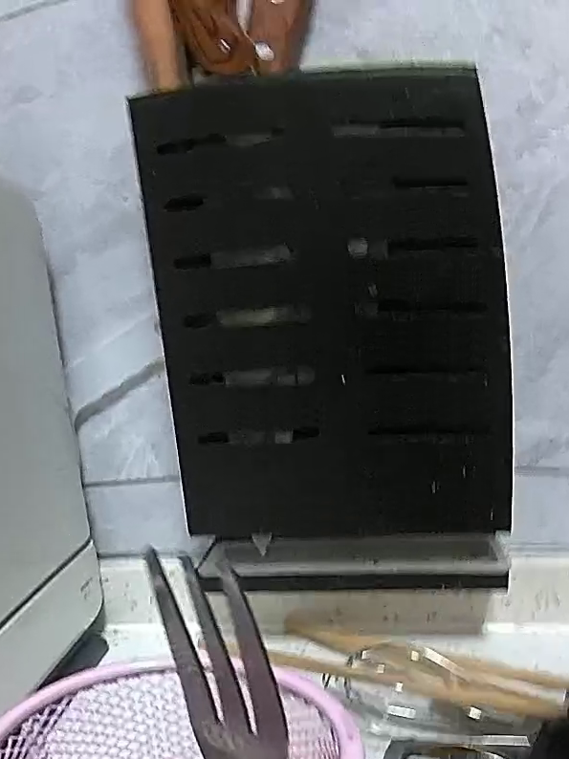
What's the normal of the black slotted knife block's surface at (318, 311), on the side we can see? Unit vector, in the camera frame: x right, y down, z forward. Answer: (-0.11, 0.12, -0.99)
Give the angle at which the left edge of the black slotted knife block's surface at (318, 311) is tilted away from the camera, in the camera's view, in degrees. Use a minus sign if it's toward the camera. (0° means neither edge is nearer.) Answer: 4
